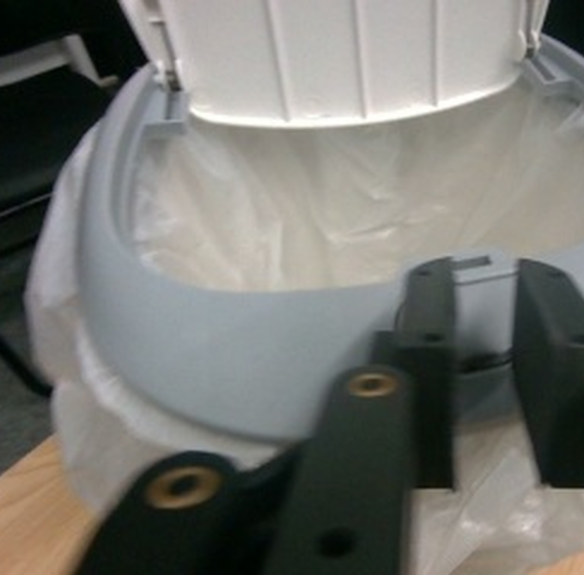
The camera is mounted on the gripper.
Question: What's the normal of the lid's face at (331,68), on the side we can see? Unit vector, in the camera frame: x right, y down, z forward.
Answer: [0.07, 0.60, -0.80]

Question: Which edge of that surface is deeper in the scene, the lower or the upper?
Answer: Lower.

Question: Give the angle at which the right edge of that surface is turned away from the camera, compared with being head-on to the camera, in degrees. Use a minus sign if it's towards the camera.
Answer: 7

